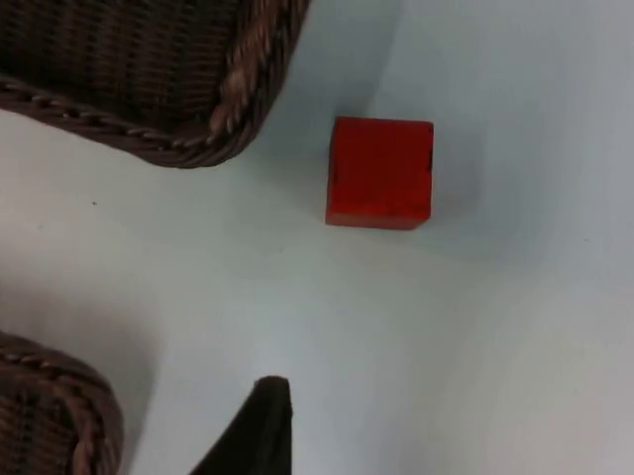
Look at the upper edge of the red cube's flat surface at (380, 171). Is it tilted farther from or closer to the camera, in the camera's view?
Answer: Farther
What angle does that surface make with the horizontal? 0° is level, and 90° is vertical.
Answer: 1 degree
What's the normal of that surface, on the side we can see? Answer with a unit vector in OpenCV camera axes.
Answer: [0.03, -0.14, -0.99]
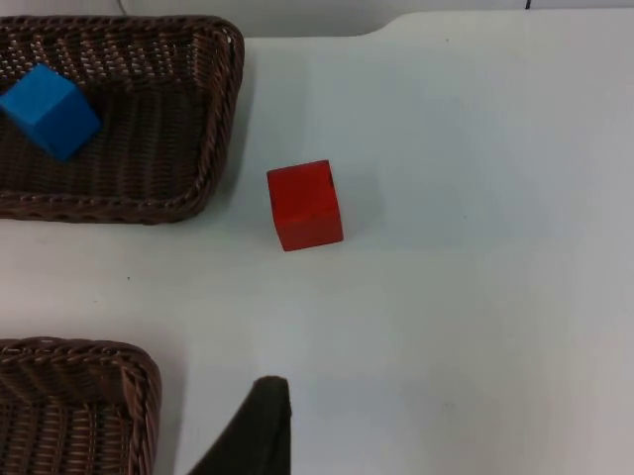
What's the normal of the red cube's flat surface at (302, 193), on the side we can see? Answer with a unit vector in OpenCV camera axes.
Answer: [-0.10, -0.44, -0.89]
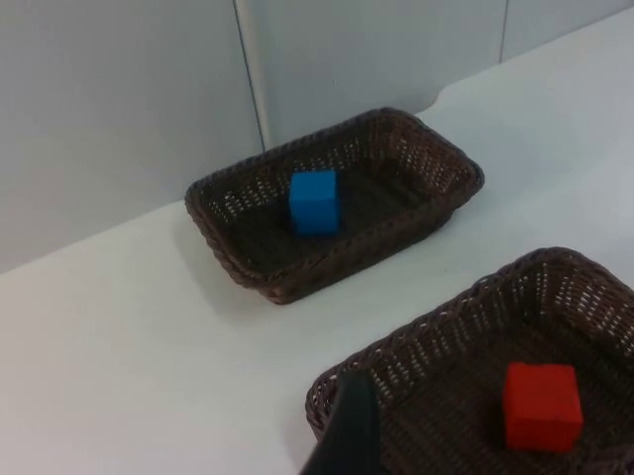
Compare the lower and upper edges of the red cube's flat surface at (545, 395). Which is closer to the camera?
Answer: Lower
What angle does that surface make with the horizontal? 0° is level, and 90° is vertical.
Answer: 1 degree
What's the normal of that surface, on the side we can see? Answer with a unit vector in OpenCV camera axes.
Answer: [-0.12, -0.72, -0.69]
